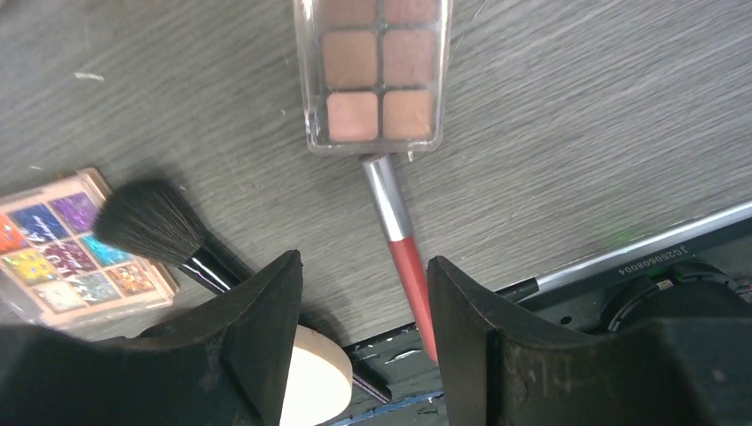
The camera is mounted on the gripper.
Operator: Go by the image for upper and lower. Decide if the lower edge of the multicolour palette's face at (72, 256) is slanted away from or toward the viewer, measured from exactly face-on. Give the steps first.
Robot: Normal (right, down, forward): (0.07, 0.50, -0.86)
Result: Away from the viewer.
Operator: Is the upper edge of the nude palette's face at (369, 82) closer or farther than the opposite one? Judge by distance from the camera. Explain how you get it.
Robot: Normal (right, down, forward): (-0.01, 0.47, -0.88)
Result: Closer.
